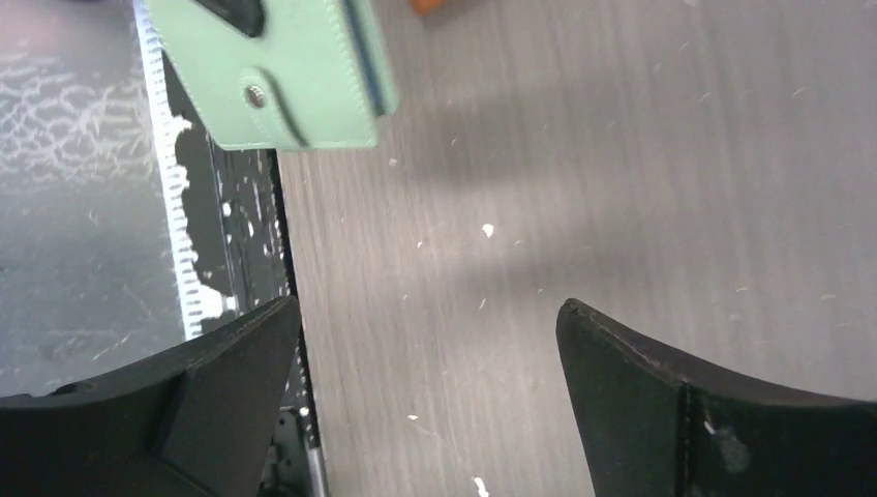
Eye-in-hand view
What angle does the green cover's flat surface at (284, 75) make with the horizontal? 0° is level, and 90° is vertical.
36°.
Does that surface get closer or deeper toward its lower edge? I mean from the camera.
Deeper.
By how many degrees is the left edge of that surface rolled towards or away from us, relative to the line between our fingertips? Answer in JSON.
{"direction": "away", "degrees": 29}
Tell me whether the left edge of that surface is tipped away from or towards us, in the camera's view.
Away.
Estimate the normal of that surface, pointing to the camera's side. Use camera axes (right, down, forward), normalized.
[-0.47, 0.52, -0.71]
